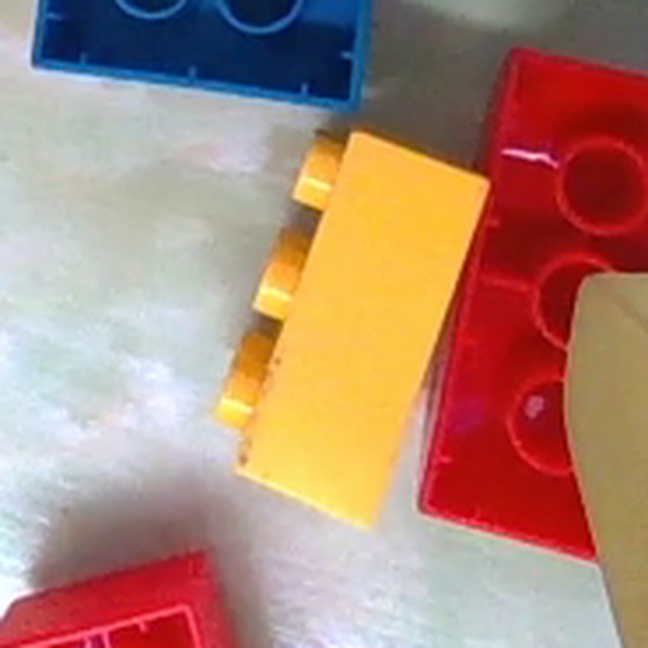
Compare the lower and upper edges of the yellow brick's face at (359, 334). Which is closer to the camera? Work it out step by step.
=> Normal (right, down, forward): (-0.01, 0.21, -0.98)
Result: the upper edge
